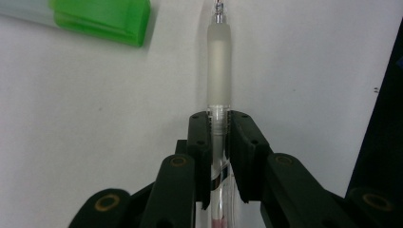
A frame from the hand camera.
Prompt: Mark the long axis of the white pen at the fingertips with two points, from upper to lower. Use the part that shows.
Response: [217, 0] and [220, 227]

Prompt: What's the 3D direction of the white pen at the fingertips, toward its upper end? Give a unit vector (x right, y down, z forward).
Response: x=-0.01, y=-1.00, z=0.02

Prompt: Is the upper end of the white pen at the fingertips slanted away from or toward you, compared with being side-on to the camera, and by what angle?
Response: away by 1 degree

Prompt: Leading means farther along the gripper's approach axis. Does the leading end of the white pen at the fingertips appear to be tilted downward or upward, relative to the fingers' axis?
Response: up

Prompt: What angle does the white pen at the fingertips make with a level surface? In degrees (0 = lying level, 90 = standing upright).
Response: 4 degrees

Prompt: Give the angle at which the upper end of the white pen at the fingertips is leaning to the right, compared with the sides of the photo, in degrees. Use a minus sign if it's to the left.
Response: -1

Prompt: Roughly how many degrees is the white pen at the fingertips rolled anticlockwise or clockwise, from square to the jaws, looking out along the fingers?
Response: anticlockwise by 1 degree

